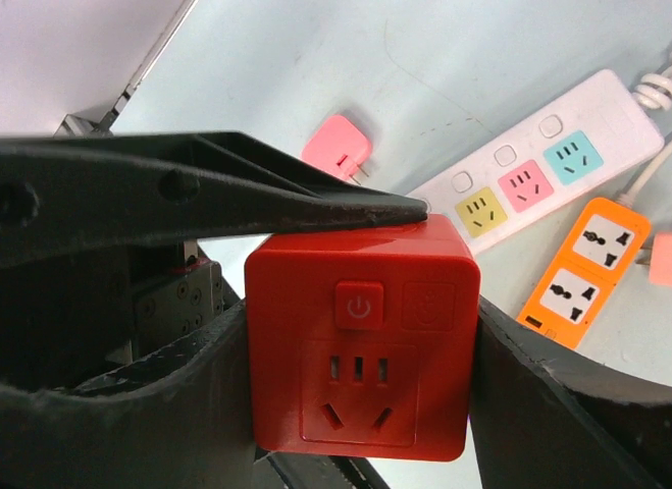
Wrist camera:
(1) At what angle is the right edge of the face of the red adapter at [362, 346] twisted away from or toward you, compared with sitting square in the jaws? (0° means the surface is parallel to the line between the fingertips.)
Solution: Toward by 2°.
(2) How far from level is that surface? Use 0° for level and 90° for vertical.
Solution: 22°.
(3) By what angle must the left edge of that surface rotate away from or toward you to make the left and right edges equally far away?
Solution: Turn it toward me by 2°.
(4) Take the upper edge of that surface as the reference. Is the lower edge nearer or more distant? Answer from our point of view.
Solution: More distant.
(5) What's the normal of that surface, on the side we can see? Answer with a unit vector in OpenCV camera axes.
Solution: (-0.10, 0.14, -0.99)
